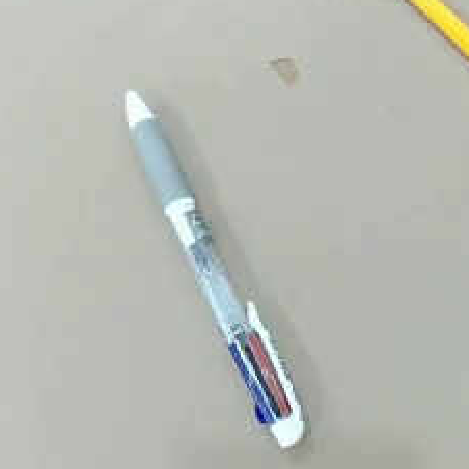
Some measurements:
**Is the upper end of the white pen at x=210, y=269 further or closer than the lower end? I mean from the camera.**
further

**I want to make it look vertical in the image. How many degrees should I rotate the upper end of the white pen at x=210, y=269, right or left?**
turn it right by 26°

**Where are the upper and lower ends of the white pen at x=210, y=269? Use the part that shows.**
x=126, y=92 and x=298, y=443

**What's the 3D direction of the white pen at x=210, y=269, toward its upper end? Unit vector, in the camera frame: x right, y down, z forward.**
[-0.43, -0.85, 0.32]

